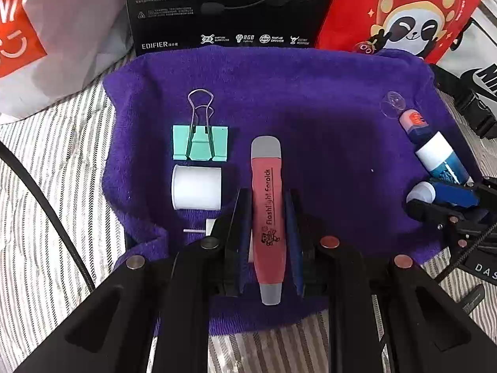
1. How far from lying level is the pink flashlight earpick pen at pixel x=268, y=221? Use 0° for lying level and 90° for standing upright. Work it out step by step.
Ends: upper x=264, y=136; lower x=272, y=305
Axis, lower to upper (right, down, forward): (-0.02, -0.97, 0.23)
Up: (0.09, -0.32, -0.94)
Result: 6 degrees
